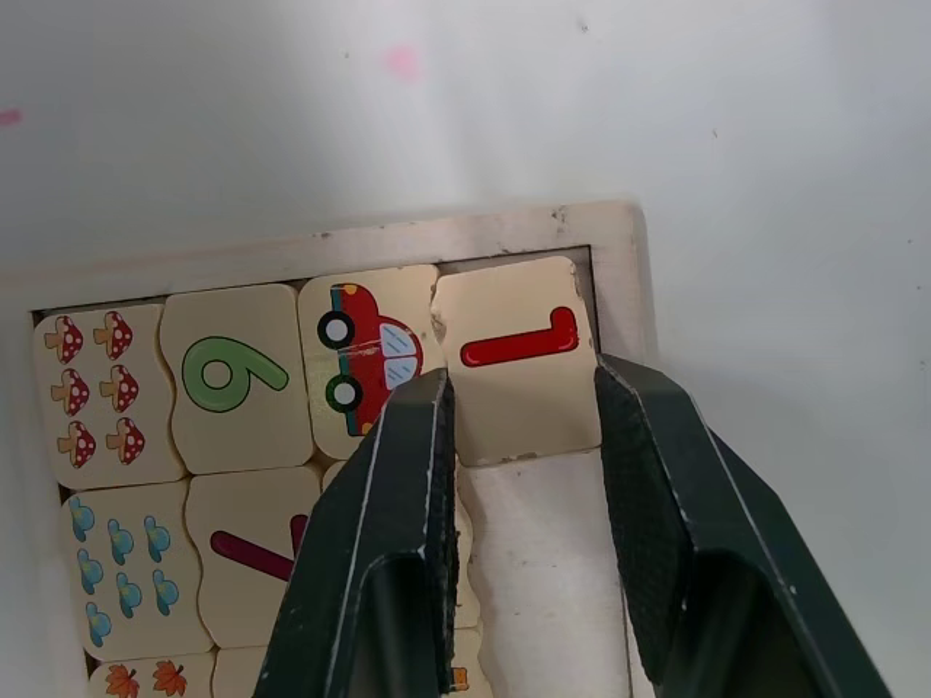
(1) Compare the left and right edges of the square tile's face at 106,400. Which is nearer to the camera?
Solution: The right edge.
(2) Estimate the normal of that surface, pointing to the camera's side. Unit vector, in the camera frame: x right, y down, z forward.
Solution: [-0.11, 0.06, -0.99]
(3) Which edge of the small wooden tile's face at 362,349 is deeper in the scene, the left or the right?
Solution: The left edge.
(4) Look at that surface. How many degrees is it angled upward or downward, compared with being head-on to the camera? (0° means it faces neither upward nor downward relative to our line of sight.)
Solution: 4 degrees downward.
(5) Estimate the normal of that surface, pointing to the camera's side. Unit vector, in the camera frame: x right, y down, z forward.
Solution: [-0.08, 0.06, -0.99]
